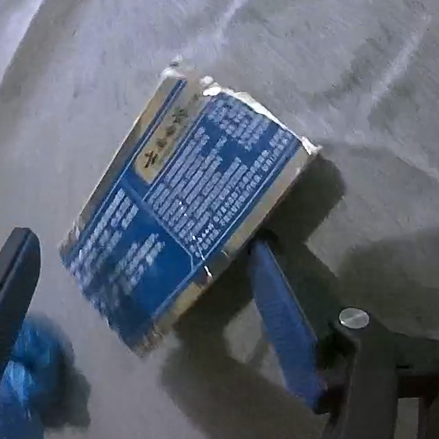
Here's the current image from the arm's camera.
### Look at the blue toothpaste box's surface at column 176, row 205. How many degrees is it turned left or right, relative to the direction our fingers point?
38 degrees left.

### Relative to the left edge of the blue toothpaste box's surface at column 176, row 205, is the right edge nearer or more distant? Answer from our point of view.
Nearer.

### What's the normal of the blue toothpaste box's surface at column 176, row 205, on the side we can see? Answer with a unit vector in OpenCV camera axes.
x=-0.41, y=0.07, z=-0.91

